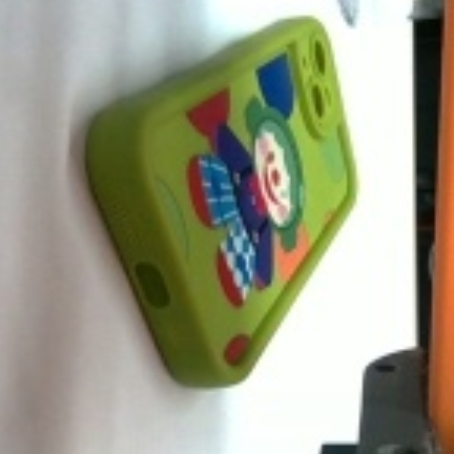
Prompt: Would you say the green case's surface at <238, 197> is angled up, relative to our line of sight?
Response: yes

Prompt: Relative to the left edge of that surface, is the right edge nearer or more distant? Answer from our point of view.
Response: more distant

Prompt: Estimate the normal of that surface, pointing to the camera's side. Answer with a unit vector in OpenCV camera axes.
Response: x=0.88, y=-0.11, z=-0.46

